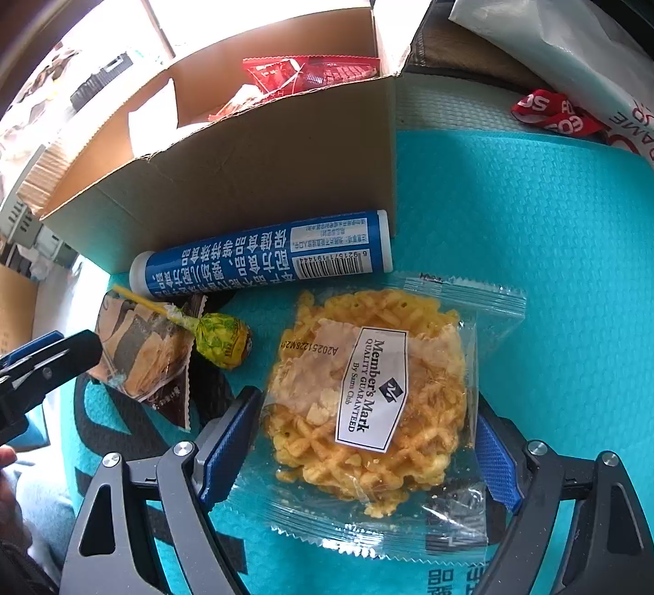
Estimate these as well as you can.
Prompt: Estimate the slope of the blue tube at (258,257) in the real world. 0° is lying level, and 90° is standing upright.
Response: 1 deg

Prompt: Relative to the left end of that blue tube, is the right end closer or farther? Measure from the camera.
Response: closer

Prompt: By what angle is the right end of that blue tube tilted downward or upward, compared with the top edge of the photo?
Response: up by 10 deg

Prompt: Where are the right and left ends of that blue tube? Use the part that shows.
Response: (391,240) and (129,284)

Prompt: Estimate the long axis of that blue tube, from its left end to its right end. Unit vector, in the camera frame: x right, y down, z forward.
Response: x=0.97, y=-0.09, z=-0.21

